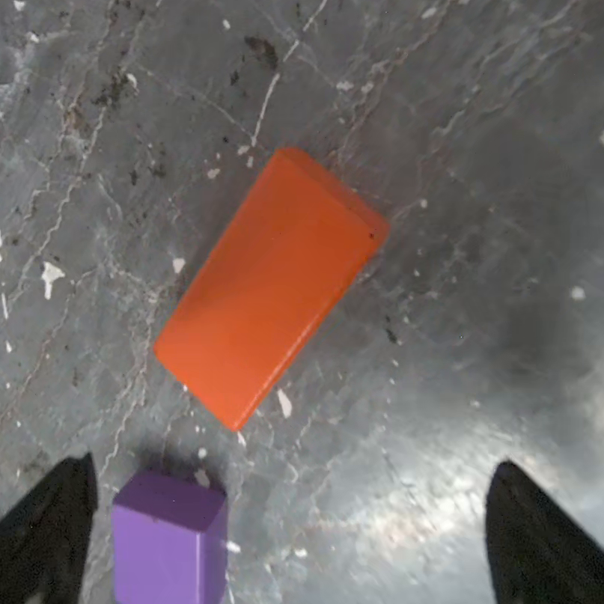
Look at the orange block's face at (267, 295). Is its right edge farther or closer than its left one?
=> closer
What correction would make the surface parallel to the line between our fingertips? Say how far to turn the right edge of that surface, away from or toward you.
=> turn it 19 deg away from me
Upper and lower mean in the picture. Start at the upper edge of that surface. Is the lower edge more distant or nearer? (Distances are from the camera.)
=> more distant
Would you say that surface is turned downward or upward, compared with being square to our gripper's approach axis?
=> up
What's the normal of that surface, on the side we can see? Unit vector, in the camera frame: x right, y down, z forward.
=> [-0.30, 0.33, -0.90]
